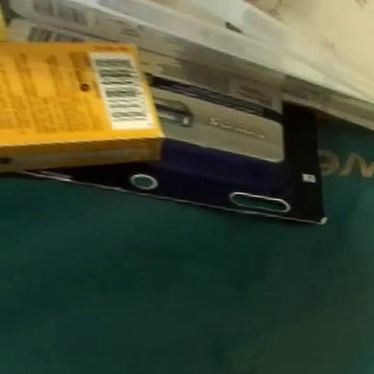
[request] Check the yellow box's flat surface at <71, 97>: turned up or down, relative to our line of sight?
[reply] up
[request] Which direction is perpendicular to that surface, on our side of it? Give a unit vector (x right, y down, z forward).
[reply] [0.11, -0.27, -0.96]
